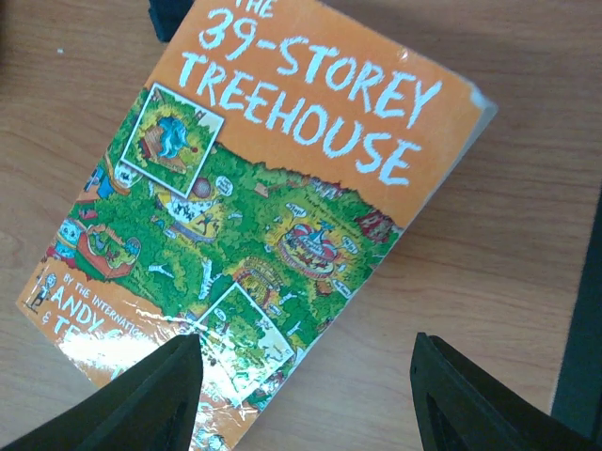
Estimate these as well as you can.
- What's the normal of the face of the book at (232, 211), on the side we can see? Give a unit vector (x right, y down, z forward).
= [-0.27, 0.04, -0.96]
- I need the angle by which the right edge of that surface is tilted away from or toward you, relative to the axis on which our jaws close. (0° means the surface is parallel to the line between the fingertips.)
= Toward me by 14°
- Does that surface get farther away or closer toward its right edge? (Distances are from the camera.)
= Closer
